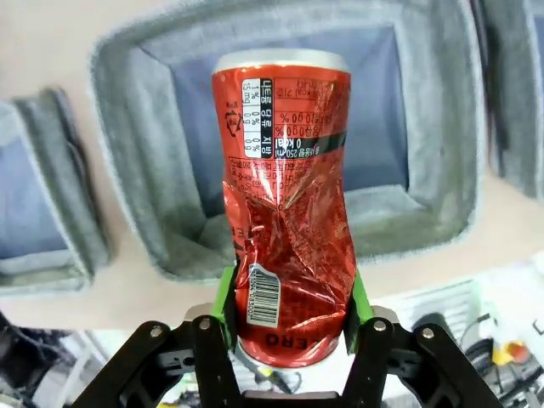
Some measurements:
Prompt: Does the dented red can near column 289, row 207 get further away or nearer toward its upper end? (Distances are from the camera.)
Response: Nearer.

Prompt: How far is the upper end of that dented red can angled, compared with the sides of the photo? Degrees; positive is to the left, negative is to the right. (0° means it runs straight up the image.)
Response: 4

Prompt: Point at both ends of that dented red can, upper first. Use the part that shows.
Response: column 277, row 48 and column 299, row 367

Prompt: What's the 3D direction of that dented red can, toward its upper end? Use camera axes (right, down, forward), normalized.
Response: [-0.09, -0.94, -0.32]

